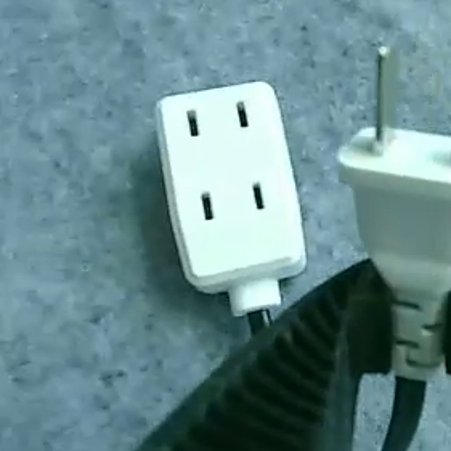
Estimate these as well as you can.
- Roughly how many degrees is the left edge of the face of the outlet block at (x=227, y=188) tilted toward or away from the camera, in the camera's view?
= away from the camera by 7°
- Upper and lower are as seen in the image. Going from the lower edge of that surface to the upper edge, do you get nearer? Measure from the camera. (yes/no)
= no
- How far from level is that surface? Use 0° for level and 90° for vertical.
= 2°
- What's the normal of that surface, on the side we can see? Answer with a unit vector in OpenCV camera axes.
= x=-0.12, y=-0.22, z=-0.97
